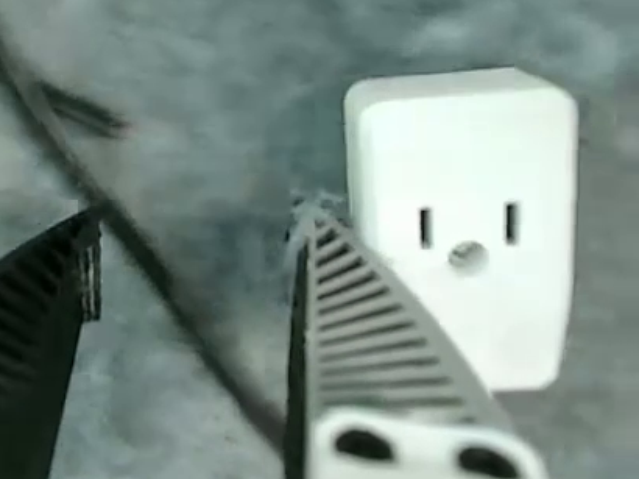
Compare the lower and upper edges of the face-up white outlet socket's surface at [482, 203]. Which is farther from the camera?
The lower edge

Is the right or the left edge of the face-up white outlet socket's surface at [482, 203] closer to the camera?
The left edge

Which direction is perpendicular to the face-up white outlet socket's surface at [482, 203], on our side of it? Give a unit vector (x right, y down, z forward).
(0.10, 0.37, -0.92)

